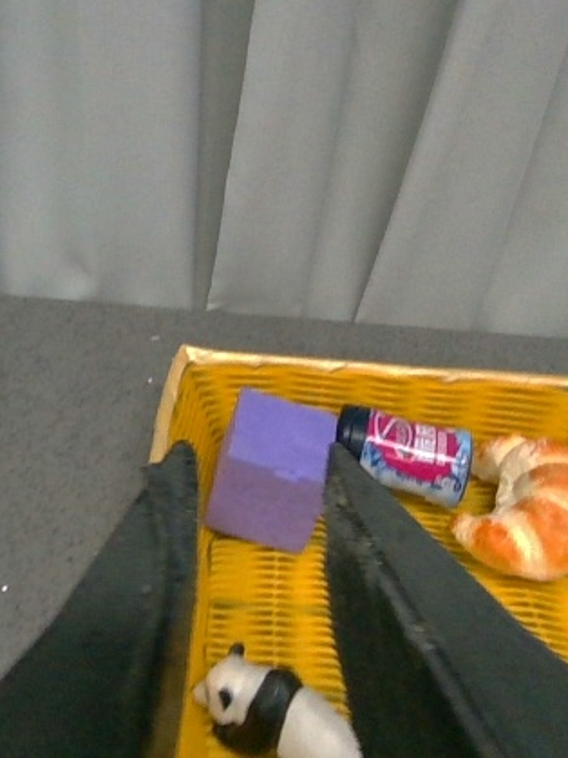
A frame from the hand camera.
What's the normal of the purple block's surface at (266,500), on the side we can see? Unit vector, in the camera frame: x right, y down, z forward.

(-0.07, 0.62, -0.78)

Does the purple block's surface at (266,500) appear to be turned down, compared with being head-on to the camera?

yes

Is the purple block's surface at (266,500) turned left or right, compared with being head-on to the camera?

left

